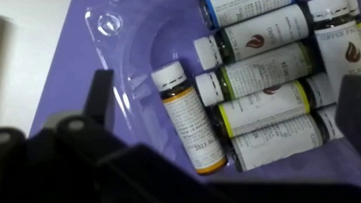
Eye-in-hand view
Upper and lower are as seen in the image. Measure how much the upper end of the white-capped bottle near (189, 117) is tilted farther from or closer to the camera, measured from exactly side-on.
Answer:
Closer to the camera by 6 deg
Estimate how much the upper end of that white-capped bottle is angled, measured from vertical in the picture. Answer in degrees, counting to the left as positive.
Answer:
28
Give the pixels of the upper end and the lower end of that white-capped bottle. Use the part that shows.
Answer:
(162, 66) and (217, 170)
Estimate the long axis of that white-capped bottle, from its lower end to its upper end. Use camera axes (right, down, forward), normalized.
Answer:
x=-0.46, y=-0.88, z=-0.07
